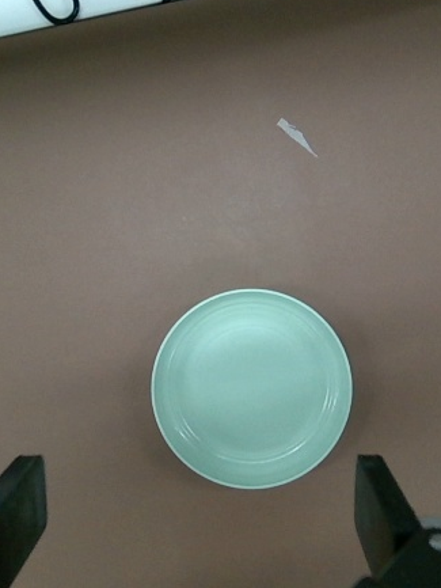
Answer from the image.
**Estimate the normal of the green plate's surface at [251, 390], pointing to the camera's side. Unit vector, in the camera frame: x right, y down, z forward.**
[-0.05, 0.04, -1.00]

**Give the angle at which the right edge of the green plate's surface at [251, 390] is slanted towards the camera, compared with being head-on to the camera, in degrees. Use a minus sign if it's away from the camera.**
0

